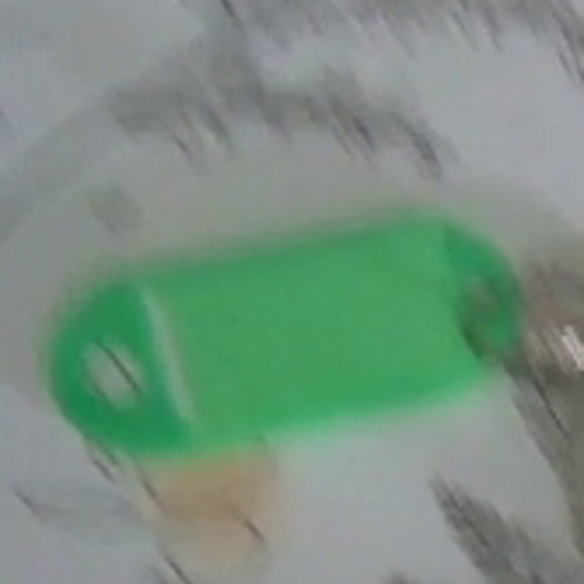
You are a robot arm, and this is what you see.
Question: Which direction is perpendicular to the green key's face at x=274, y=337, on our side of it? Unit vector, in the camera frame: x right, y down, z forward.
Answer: [-0.29, -0.21, -0.93]

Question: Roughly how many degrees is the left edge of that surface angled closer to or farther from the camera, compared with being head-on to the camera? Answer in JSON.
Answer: {"direction": "farther", "degrees": 18}

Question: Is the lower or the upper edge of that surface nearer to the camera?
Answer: The lower edge.

